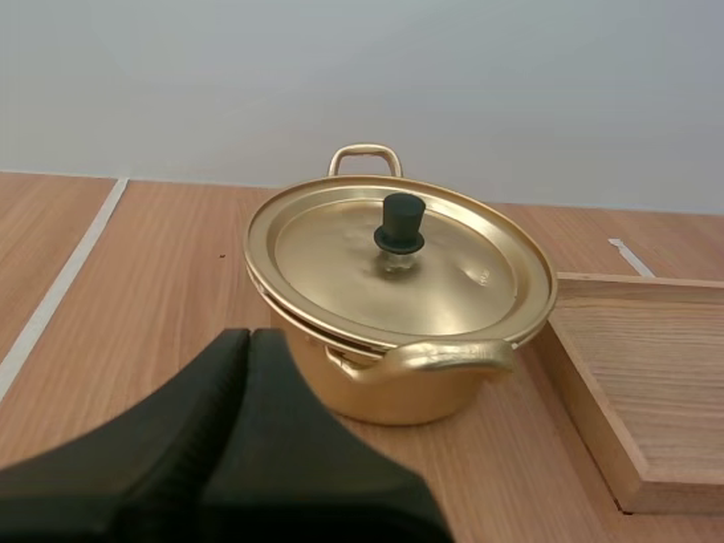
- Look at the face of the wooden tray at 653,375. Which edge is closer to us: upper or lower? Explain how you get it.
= Normal (right, down, forward): [0.13, -0.80, -0.58]
Result: Lower
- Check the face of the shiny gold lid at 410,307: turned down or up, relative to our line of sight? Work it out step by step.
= Normal (right, down, forward): [0.14, -0.81, -0.57]
Result: Up
